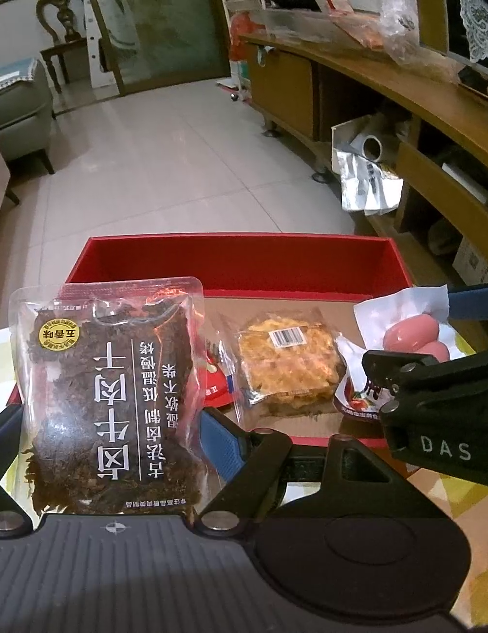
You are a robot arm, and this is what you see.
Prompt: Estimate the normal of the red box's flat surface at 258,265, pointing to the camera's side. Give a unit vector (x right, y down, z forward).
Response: [-0.04, 0.73, -0.68]

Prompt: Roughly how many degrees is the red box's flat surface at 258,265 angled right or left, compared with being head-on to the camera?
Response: 0 deg

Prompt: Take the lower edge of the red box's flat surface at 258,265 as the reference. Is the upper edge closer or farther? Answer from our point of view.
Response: closer

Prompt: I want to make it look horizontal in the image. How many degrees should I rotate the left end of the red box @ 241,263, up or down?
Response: turn it 3 deg down

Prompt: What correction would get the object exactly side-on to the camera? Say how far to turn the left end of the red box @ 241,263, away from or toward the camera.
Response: turn it 1 deg toward the camera

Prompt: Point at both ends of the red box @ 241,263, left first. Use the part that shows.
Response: 67,259 and 411,278

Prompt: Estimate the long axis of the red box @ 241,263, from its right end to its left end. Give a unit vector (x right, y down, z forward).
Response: [-1.00, -0.06, 0.00]

